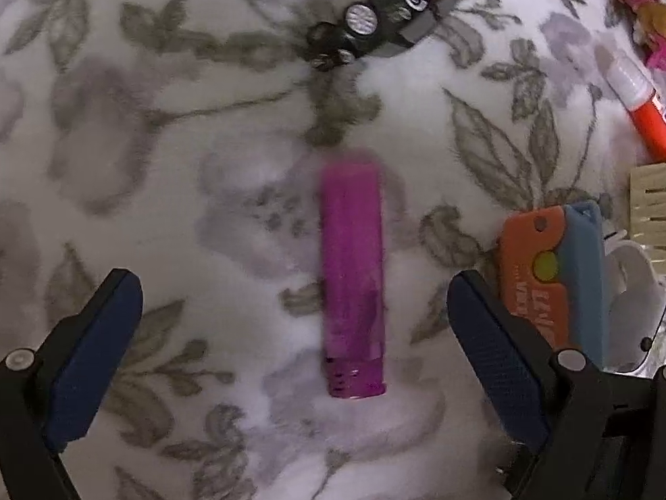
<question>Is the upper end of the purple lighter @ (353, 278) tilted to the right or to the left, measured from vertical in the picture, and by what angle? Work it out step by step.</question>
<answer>Ends: upper (346, 158); lower (357, 397)
Result: 3° to the left</answer>
